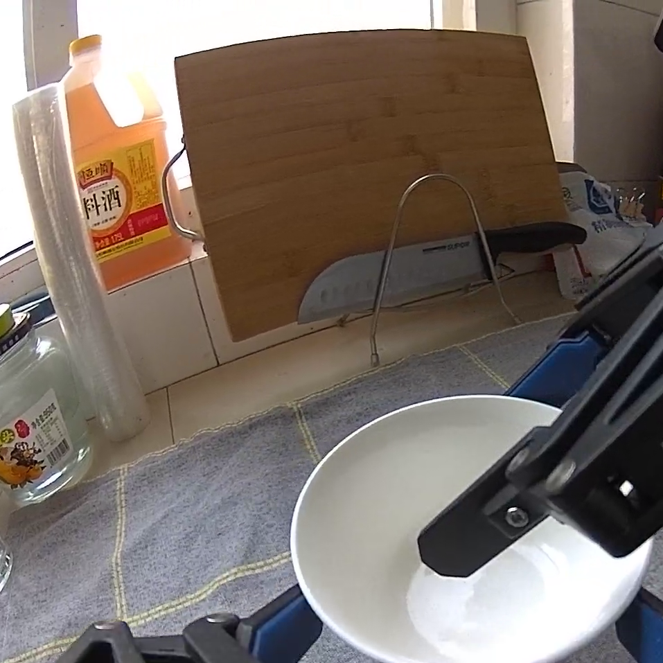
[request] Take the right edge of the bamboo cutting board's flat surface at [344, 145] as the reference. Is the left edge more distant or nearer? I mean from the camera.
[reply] nearer
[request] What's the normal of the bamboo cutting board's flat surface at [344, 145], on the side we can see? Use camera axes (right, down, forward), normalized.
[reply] x=0.30, y=0.03, z=-0.95
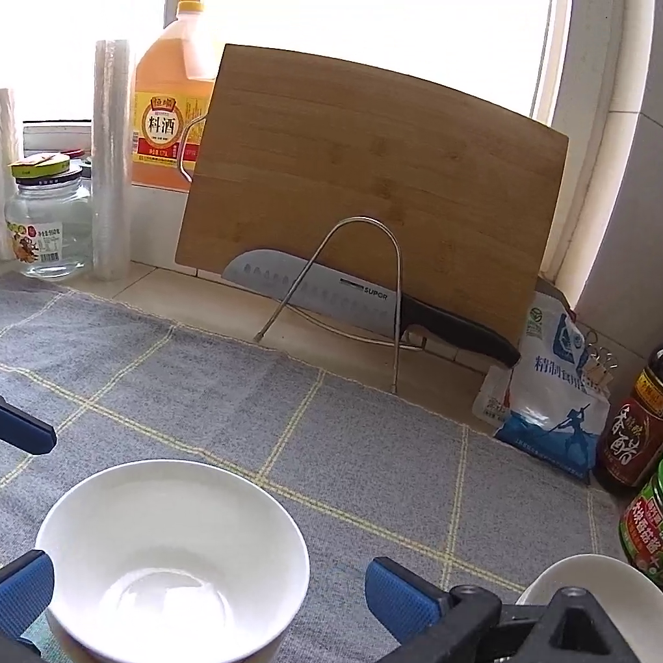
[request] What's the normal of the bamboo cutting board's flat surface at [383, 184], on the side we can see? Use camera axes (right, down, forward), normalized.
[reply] x=-0.10, y=0.15, z=-0.98
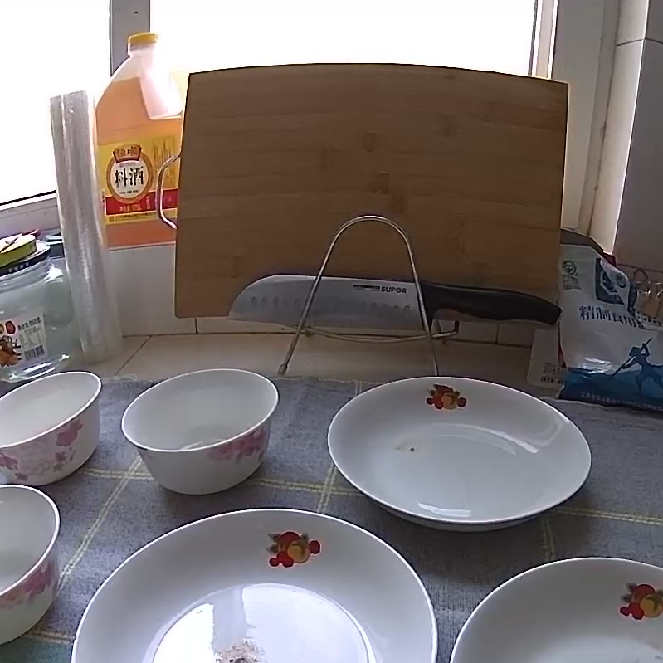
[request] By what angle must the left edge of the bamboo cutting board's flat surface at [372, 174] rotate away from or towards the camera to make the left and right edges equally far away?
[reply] turn it towards the camera by 2°
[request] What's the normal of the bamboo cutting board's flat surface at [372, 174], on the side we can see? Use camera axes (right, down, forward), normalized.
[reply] x=-0.09, y=0.07, z=-0.99
